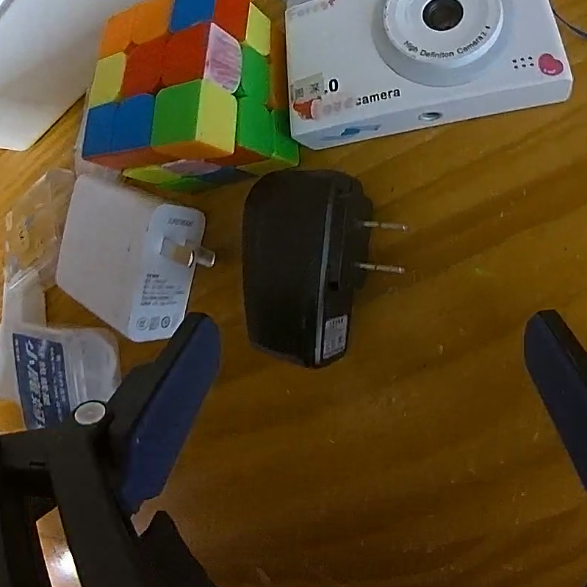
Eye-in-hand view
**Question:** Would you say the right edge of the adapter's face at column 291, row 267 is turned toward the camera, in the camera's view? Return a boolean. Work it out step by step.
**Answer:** Normal (right, down, forward): [-0.49, 0.07, -0.87]
Result: True

